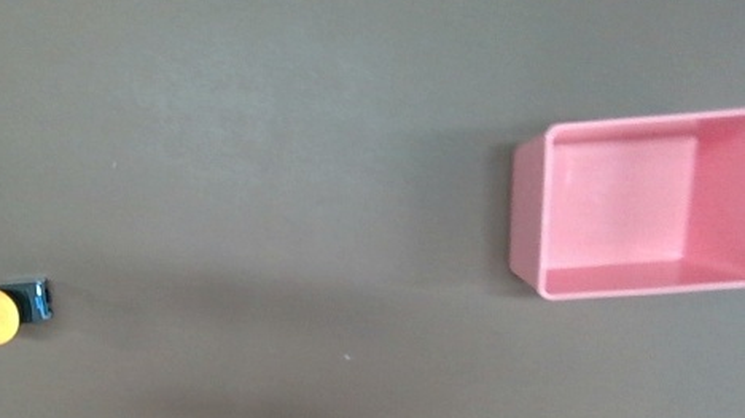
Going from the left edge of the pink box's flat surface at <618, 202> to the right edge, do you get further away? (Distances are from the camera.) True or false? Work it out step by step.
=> Normal (right, down, forward): [0.17, 0.04, -0.98]
Result: True
